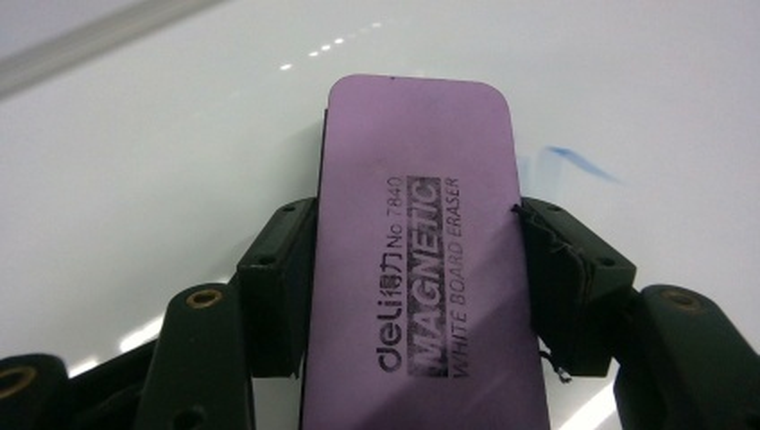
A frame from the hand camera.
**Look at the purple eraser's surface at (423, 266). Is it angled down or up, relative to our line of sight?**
up

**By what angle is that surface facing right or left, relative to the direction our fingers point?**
right by 4 deg

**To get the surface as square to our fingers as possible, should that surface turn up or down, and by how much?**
turn it down by 39 deg

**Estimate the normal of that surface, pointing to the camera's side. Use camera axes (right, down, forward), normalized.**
[0.06, -0.37, -0.93]

